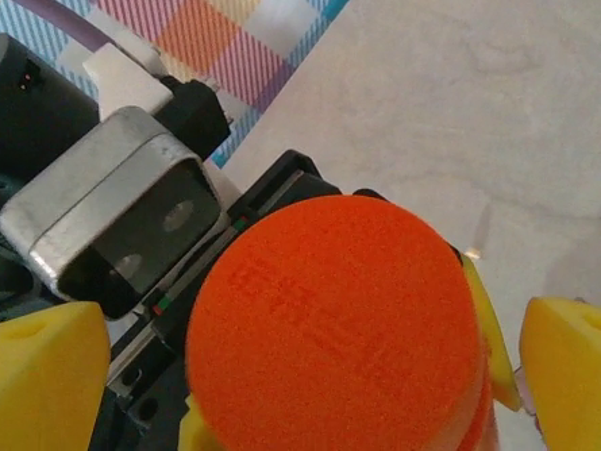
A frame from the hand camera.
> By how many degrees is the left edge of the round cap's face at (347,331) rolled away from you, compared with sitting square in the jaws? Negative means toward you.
10
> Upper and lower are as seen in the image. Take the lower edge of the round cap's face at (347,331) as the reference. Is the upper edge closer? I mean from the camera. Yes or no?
no
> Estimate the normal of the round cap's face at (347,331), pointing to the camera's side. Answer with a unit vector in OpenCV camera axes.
[-0.19, -0.50, -0.84]
